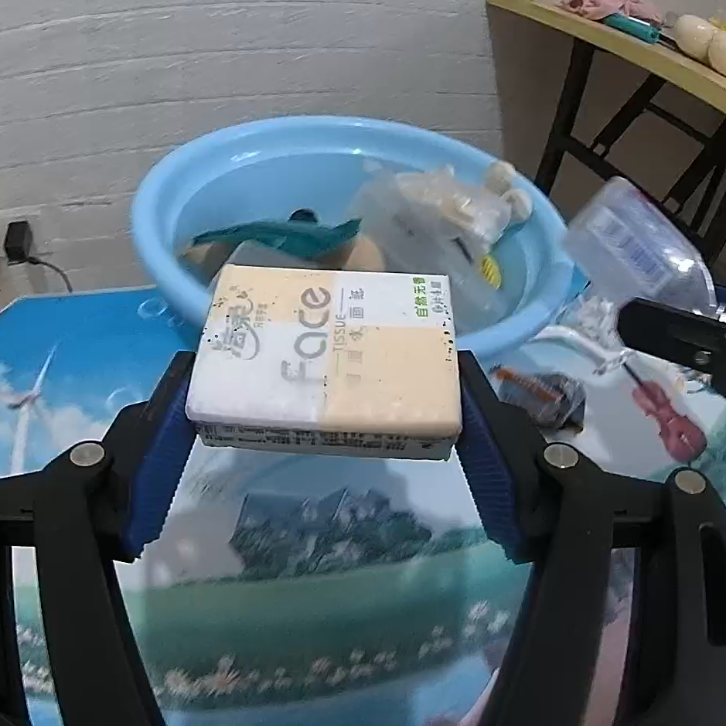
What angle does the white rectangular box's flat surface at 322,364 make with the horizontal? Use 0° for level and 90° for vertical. 16°
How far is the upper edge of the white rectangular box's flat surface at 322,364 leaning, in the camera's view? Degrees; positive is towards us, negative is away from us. -26
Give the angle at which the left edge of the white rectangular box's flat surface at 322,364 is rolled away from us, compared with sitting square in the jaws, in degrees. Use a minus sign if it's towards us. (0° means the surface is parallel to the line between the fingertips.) 1
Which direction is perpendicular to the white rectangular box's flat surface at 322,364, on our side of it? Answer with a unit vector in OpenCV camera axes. (0.07, -0.45, -0.89)
